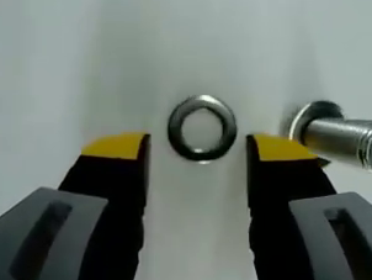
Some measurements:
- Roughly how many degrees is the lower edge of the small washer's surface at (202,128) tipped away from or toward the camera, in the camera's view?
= away by 5 degrees
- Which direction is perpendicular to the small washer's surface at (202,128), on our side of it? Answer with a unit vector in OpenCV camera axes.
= (-0.02, 0.14, -0.99)
